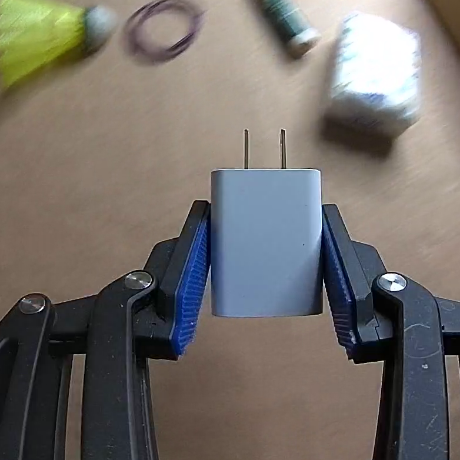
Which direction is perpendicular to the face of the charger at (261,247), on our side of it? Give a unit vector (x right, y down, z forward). [-0.06, -0.07, -1.00]
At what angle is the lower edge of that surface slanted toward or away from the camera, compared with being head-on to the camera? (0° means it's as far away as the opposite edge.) Toward the camera by 1°
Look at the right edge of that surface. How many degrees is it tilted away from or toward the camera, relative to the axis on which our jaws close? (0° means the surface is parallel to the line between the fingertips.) Away from the camera by 1°
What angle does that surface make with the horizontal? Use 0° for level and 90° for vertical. 10°
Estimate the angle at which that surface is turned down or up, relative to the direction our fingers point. Up by 37°
